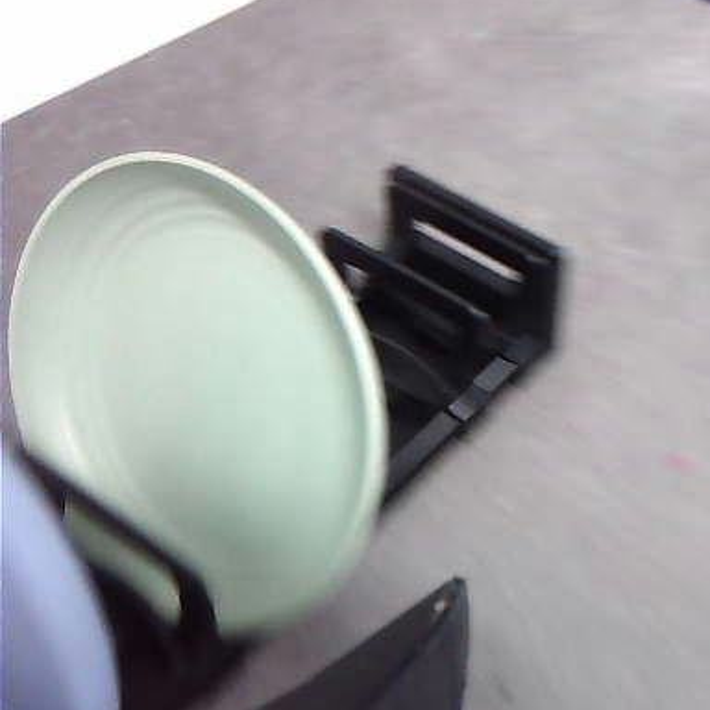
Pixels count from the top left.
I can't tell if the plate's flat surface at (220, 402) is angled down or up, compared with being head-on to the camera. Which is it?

down

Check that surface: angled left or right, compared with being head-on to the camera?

left

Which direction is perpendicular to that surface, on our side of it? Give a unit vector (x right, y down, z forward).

x=-0.58, y=0.10, z=-0.81

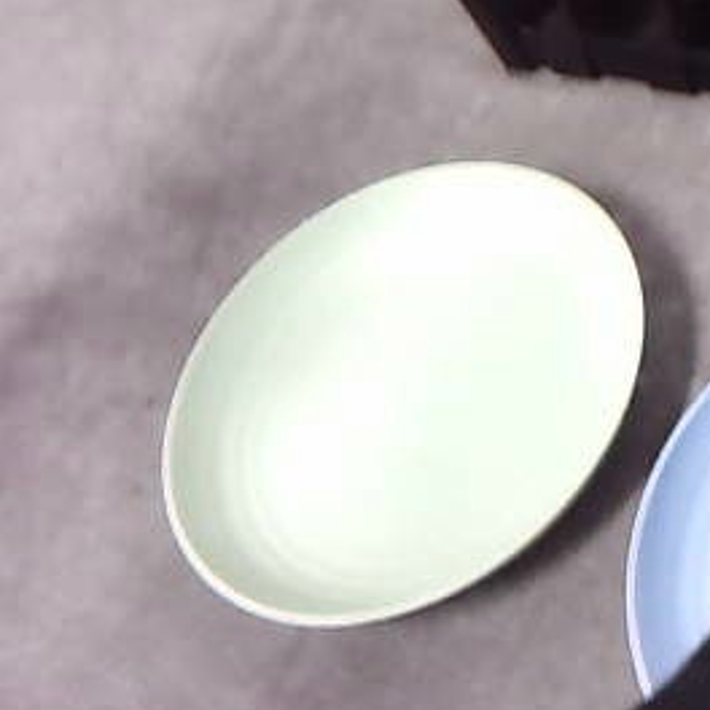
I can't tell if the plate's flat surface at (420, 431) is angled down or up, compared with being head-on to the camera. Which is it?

up

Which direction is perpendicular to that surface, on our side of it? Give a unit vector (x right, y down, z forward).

x=-0.52, y=-0.47, z=-0.71

